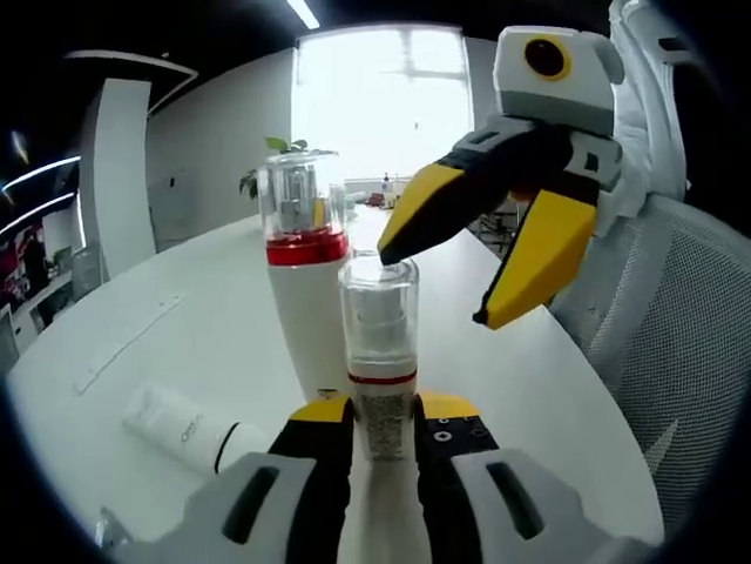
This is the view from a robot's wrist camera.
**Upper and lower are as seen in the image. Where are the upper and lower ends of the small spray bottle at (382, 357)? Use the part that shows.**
(377, 253) and (387, 460)

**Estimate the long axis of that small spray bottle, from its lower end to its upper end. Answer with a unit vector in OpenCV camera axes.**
[-0.05, -0.95, -0.31]

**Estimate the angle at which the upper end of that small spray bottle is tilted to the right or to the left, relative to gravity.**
1 deg to the left

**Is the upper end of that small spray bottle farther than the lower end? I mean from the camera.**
no

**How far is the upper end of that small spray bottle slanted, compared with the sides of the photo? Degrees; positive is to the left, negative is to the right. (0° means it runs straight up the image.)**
3

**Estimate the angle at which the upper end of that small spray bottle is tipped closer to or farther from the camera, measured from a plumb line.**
6 deg farther from the camera

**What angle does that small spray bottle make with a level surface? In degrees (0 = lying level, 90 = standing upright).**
84 deg

